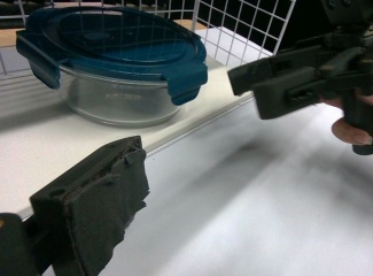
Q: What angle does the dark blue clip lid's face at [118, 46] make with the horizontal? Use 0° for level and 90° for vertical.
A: 3 degrees
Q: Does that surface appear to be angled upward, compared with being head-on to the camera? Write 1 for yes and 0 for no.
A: 1
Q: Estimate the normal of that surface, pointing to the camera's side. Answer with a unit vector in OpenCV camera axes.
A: x=0.13, y=-0.71, z=-0.69
